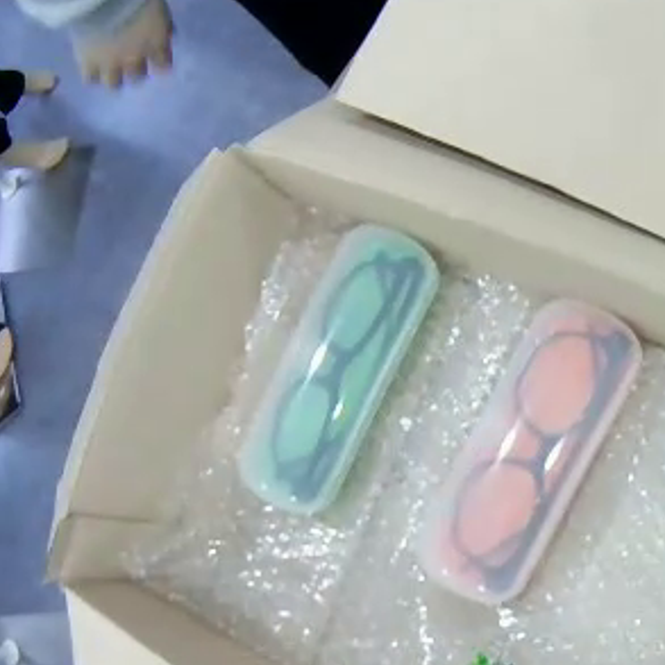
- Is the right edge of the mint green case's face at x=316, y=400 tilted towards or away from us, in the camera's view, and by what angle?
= towards by 29 deg
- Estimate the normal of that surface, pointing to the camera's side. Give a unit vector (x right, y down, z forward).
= [-0.46, -0.24, -0.86]
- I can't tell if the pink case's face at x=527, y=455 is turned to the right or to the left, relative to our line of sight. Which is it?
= left
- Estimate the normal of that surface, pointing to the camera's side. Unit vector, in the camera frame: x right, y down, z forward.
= [-0.43, -0.24, -0.87]
